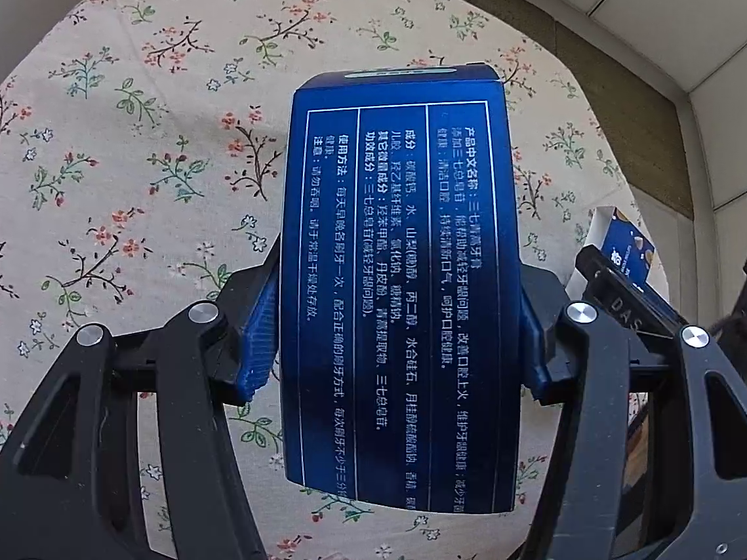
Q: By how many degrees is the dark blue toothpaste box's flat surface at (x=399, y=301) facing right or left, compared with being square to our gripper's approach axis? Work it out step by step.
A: Normal (right, down, forward): x=-0.19, y=-0.02, z=-0.98
Fingers: x=0.04, y=-0.58, z=0.81
Result: left by 11 deg
